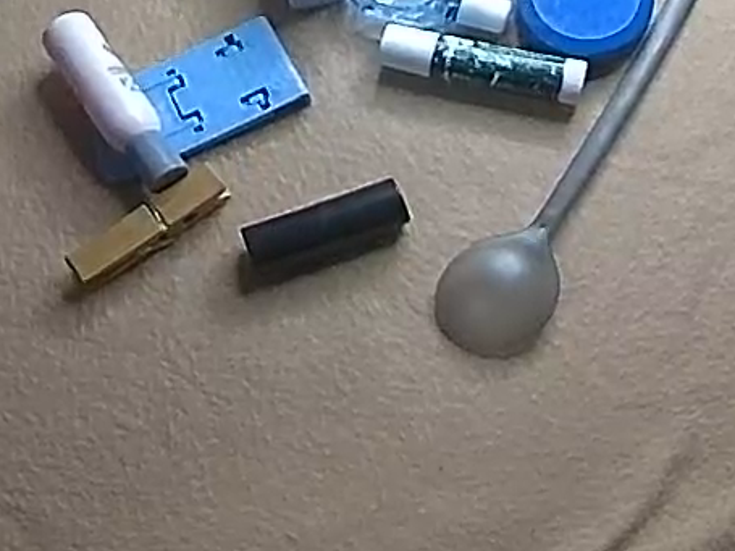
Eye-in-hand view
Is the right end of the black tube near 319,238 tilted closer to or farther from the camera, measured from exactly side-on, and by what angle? Closer by 3 degrees.
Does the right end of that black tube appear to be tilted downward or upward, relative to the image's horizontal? Up.
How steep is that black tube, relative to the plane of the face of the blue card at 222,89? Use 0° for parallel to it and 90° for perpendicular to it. 0 degrees.
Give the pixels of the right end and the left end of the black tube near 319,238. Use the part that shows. 406,203 and 230,269
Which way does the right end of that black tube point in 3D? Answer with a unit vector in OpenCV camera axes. x=0.92, y=-0.40, z=-0.02
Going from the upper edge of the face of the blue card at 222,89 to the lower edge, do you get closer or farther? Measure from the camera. Closer.
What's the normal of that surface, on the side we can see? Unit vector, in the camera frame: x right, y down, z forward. x=-0.11, y=-0.21, z=-0.97
